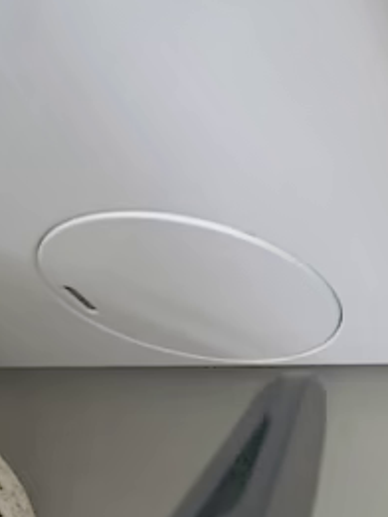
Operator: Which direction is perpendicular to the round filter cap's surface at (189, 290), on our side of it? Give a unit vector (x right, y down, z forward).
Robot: [-0.24, 0.84, -0.48]
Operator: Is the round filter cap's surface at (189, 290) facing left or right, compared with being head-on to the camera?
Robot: Left
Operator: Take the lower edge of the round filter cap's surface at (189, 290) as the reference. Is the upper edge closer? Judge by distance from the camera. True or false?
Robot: True
